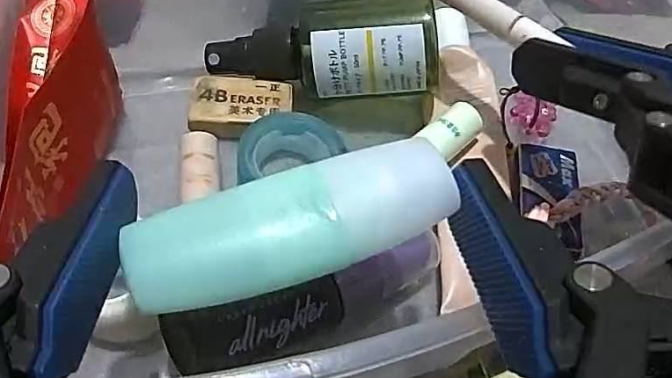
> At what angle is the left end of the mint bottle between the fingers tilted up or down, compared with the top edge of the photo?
down by 19°
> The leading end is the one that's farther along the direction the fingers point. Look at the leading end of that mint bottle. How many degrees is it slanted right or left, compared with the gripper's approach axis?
right by 70°
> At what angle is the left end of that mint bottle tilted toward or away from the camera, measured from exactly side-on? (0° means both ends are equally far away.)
toward the camera by 15°
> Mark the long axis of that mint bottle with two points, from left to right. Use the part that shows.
column 124, row 279 and column 494, row 148
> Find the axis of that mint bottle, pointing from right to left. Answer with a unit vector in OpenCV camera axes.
x=-0.90, y=0.32, z=-0.29
